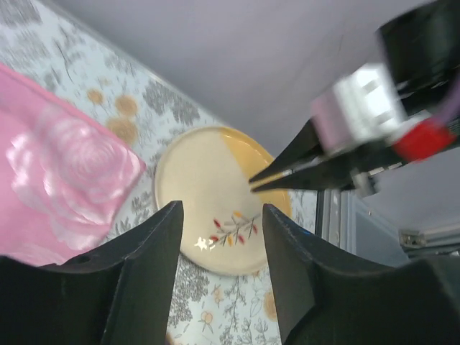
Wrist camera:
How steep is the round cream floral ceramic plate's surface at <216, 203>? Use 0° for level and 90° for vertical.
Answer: 1 deg.
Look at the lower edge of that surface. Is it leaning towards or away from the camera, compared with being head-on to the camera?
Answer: Towards.
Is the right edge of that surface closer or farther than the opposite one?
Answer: Farther.
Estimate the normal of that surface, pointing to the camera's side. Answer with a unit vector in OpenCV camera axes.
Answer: x=0.57, y=-0.38, z=-0.73
